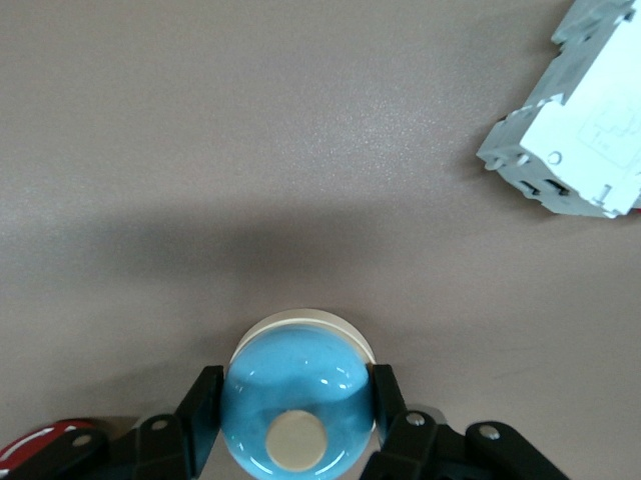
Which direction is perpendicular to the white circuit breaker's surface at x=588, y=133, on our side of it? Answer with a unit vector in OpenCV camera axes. [0.01, 0.12, -0.99]
